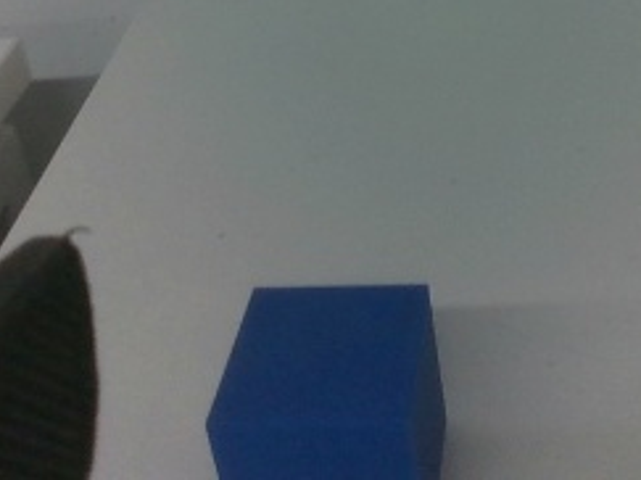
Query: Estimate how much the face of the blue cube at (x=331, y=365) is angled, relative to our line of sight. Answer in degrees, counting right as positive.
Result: -13
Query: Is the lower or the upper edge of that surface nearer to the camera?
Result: the lower edge
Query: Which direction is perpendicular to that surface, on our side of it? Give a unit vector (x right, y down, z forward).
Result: x=-0.17, y=-0.76, z=-0.63
